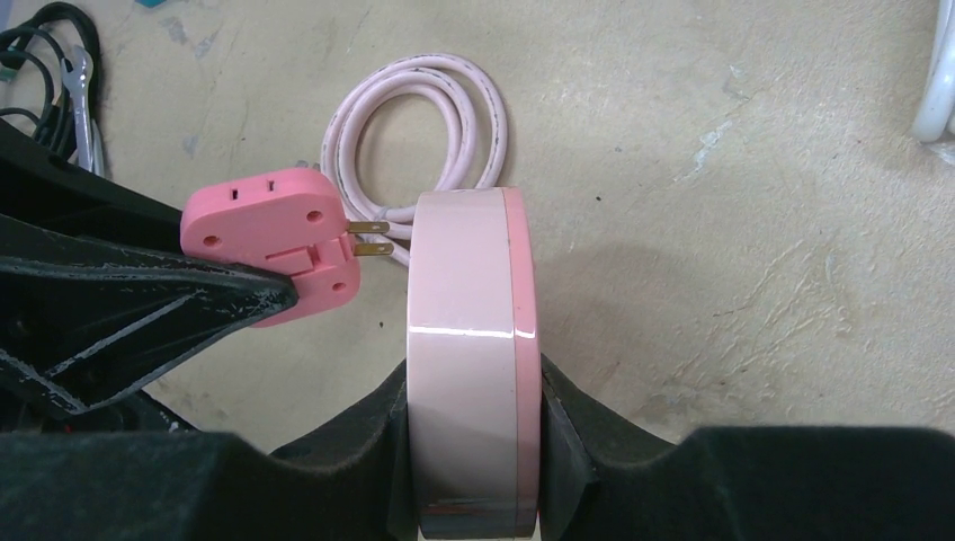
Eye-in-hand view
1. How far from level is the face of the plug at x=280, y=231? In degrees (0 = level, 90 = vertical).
68°
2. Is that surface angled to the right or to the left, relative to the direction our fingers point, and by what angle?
22° right
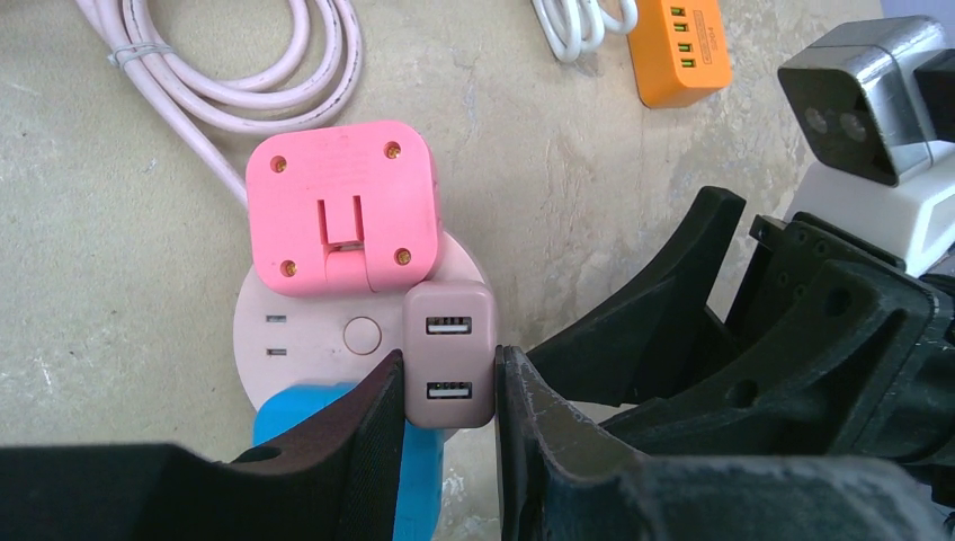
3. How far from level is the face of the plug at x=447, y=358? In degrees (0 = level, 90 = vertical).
23°
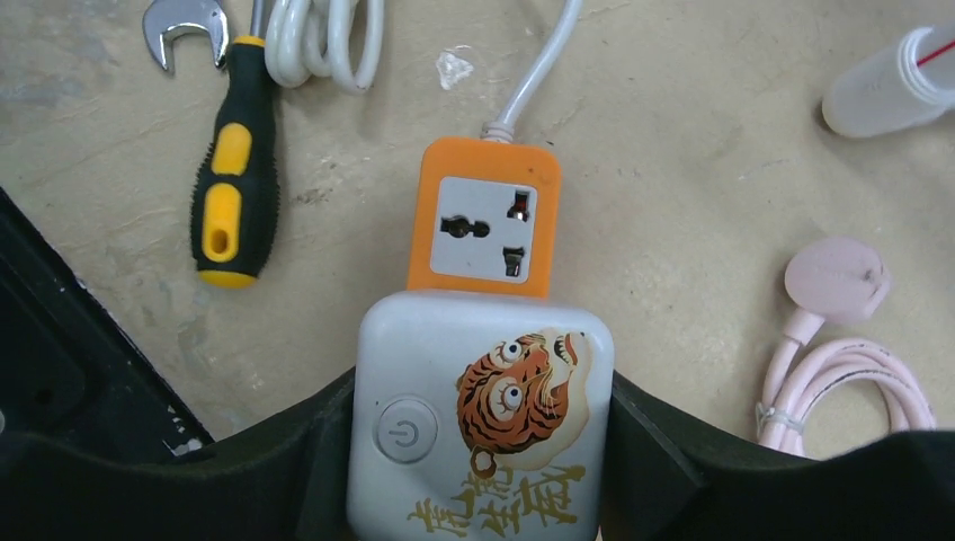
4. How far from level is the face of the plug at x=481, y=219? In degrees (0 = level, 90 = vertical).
3°
